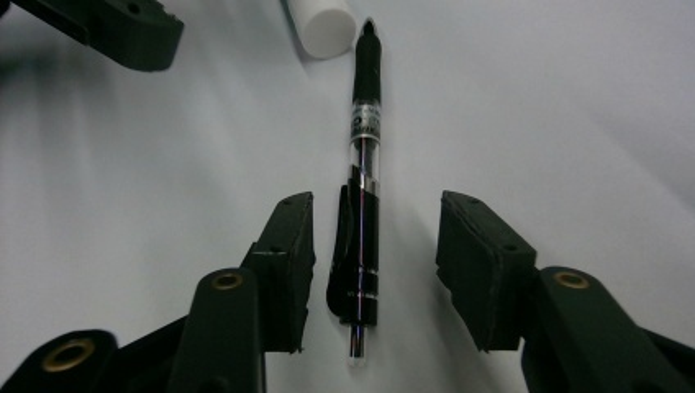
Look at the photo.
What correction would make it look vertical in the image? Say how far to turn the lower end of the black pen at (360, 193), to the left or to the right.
Turn it right by 4 degrees.
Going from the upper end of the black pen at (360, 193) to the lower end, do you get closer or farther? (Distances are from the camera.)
Closer.
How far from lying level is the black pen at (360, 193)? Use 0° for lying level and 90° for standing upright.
1 degree.
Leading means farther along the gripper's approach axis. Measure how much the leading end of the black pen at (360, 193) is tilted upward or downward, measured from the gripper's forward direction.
Up by 46 degrees.
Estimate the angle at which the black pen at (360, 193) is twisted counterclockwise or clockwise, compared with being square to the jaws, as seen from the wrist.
CW by 6 degrees.
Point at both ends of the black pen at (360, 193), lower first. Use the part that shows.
(349, 364) and (371, 20)
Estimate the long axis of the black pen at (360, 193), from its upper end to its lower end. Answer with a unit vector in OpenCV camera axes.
x=-0.07, y=0.90, z=-0.44
